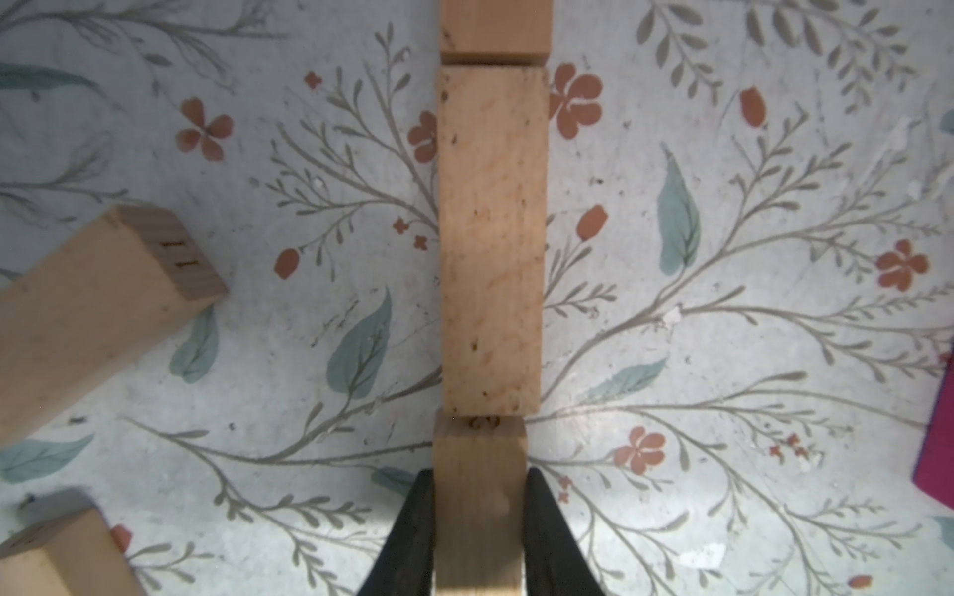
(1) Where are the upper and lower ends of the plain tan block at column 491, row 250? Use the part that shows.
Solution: column 490, row 64 and column 492, row 415
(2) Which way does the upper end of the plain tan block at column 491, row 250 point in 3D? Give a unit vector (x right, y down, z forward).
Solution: x=-0.01, y=-0.98, z=-0.19
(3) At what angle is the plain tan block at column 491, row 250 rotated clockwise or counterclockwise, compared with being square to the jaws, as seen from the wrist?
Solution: CCW by 1°
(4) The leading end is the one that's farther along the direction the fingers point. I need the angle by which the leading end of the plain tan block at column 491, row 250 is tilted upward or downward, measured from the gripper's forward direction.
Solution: Up by 74°
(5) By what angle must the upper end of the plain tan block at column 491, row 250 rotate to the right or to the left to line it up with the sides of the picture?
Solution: 0°
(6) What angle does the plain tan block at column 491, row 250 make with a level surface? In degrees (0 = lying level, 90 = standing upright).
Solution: 0°
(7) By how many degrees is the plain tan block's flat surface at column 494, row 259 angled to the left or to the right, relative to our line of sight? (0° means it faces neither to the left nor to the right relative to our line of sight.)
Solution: Right by 5°
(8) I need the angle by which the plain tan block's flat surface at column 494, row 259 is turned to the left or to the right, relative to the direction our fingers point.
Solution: Right by 2°
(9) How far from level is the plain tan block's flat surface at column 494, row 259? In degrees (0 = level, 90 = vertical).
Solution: 1°
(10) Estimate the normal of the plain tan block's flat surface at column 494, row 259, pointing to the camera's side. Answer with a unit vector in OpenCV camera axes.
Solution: x=0.04, y=0.19, z=-0.98
